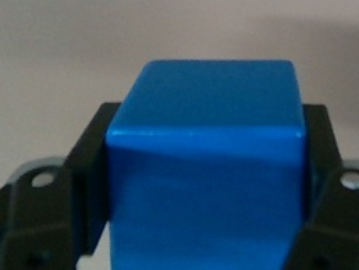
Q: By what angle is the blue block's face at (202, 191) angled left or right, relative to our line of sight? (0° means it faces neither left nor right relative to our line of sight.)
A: 4 deg left
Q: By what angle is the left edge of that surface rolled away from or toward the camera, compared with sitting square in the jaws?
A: 1 deg toward the camera
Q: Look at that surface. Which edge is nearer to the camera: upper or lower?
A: the upper edge
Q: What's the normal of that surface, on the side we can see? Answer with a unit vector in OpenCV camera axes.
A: (-0.10, 0.44, -0.89)
